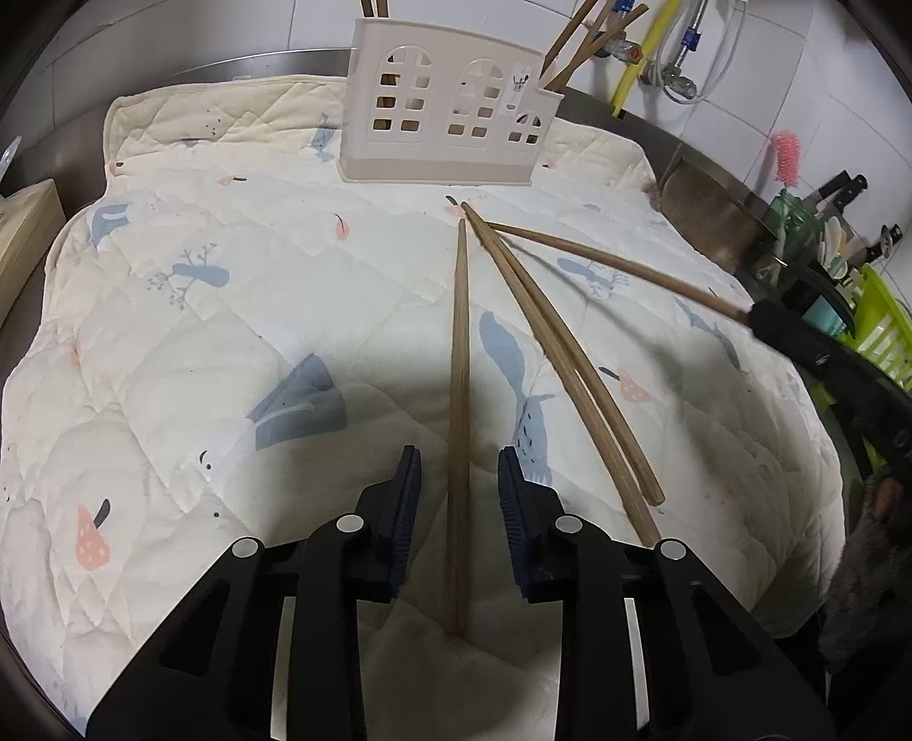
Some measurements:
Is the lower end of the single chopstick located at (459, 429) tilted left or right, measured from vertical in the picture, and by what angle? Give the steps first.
Ends: lower (457, 637); upper (462, 219)
Result: 1 degree left
